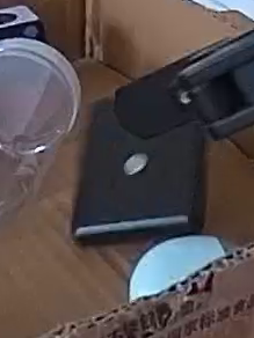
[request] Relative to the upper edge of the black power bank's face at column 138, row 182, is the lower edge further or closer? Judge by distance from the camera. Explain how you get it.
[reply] Normal (right, down, forward): (-0.08, -0.79, -0.61)
Result: closer
